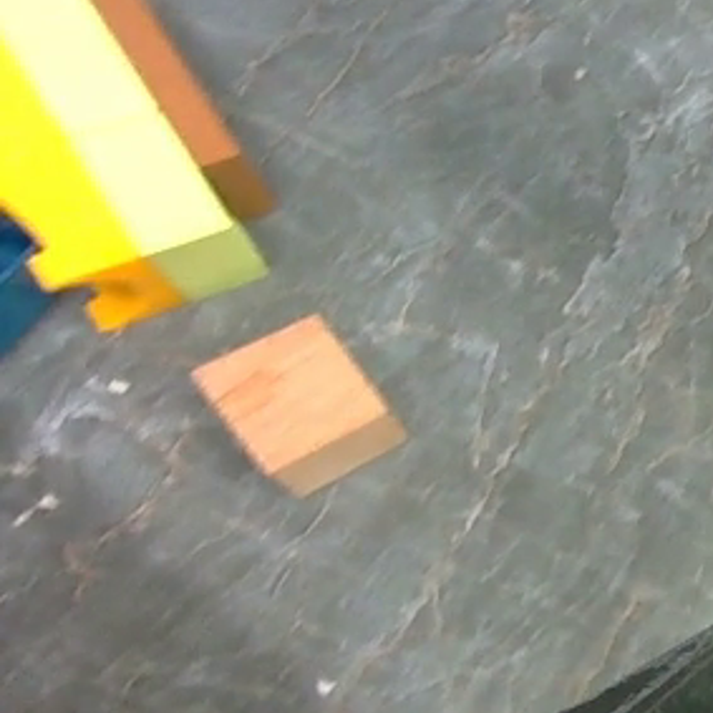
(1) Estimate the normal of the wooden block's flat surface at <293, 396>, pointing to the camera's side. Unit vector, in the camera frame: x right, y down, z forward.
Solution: [-0.17, -0.28, -0.94]
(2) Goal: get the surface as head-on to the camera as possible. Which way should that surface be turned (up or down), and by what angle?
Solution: turn it 15 deg down
